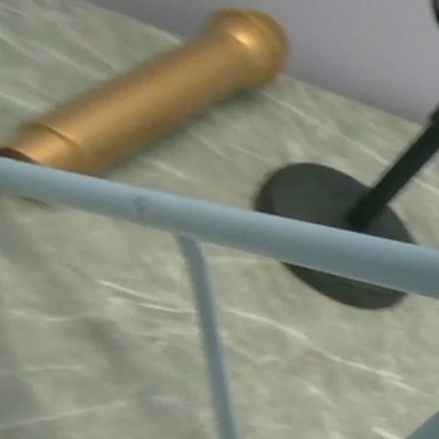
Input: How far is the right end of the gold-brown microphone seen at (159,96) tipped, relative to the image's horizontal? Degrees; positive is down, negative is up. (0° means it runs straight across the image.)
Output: -29
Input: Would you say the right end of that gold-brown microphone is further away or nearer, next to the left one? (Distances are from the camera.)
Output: Further away
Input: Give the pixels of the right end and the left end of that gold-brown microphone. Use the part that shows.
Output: (281,28) and (19,171)
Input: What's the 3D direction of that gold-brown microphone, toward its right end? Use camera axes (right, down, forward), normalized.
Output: x=0.49, y=-0.50, z=0.71
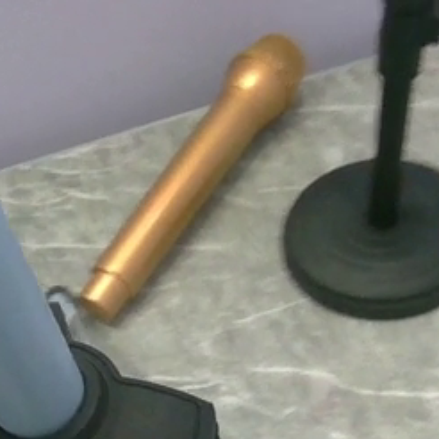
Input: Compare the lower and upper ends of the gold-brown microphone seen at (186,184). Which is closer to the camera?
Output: The lower end
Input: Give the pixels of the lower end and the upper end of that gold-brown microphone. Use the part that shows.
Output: (90,313) and (293,42)
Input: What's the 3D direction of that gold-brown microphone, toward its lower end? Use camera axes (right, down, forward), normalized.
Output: x=-0.51, y=0.70, z=-0.51
